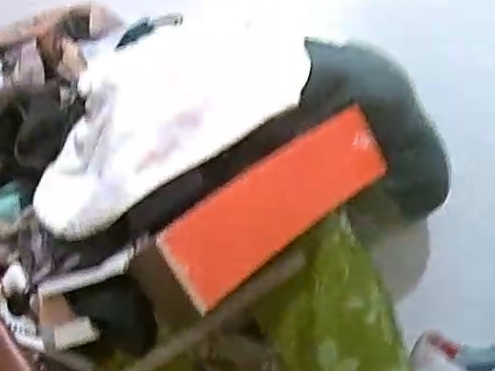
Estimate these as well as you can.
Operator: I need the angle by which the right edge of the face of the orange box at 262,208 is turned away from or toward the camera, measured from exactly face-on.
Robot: 26° away
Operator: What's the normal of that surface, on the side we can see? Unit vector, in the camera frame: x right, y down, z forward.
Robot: [0.42, -0.17, -0.89]
